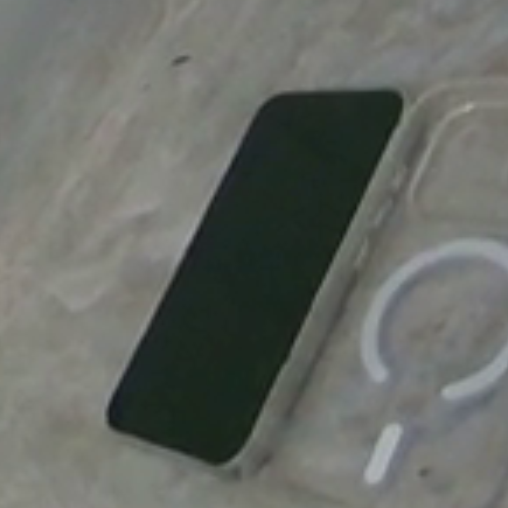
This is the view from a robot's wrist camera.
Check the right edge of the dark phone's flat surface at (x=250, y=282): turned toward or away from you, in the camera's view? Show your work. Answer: Normal (right, down, forward): x=-0.63, y=-0.51, z=-0.58
Result: Toward
